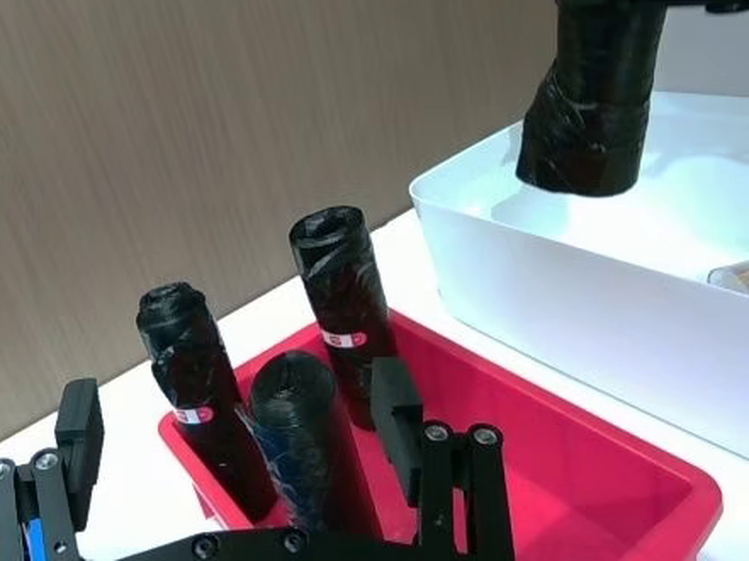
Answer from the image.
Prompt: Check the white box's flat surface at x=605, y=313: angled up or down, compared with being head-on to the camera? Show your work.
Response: Normal (right, down, forward): (-0.72, 0.54, -0.44)
Result: down

